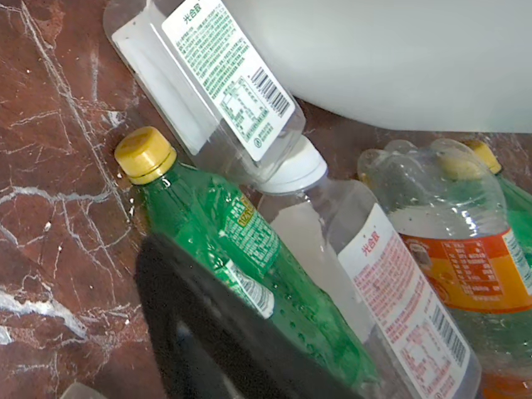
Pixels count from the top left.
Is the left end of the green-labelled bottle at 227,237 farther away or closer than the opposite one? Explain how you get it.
Ends: left 124,139; right 379,381
Axis, right to left (right, down, forward): x=-0.60, y=-0.61, z=-0.52
Result: closer
